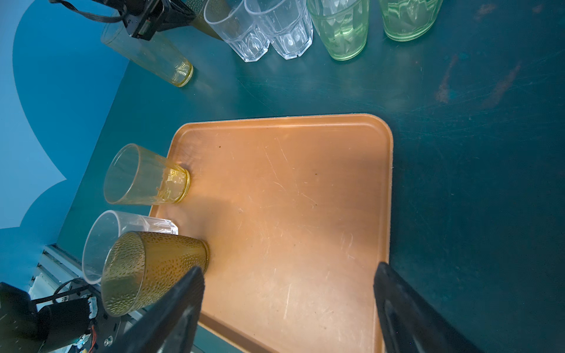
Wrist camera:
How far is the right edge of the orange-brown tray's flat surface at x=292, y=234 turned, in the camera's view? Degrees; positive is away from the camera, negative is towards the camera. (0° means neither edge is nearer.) -23
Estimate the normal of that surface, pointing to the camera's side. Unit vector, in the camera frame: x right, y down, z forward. (-0.42, -0.24, -0.87)
